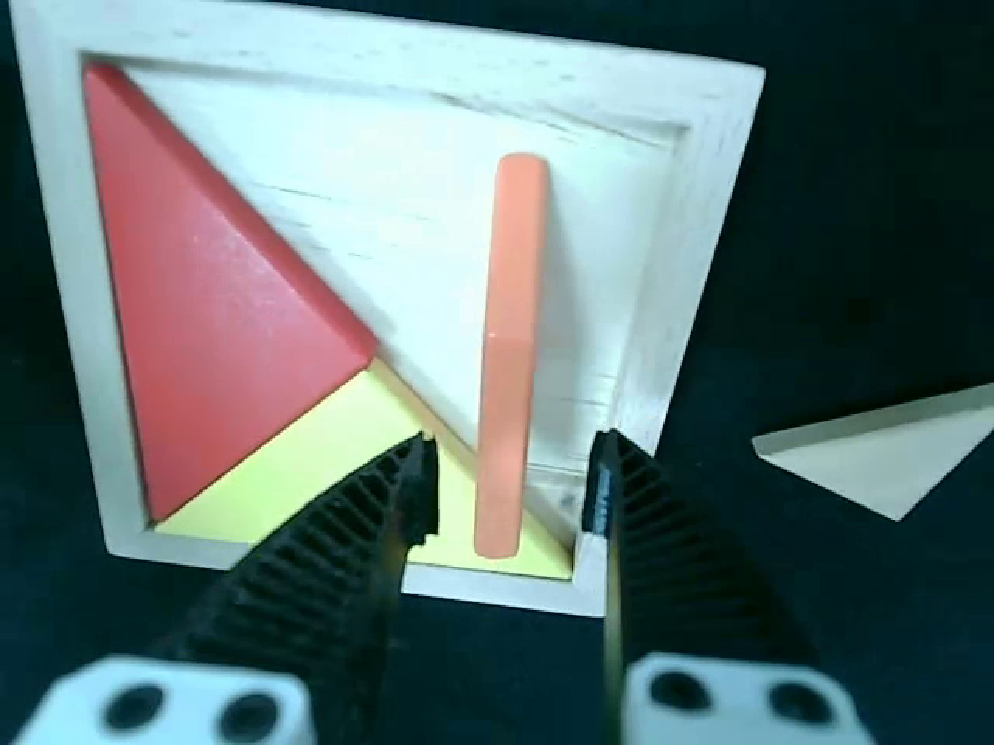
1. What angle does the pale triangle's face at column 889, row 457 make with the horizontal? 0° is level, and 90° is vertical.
8°
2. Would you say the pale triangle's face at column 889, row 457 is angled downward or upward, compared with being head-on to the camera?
down
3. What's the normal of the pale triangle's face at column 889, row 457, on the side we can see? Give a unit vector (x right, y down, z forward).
[-0.05, 0.58, -0.81]
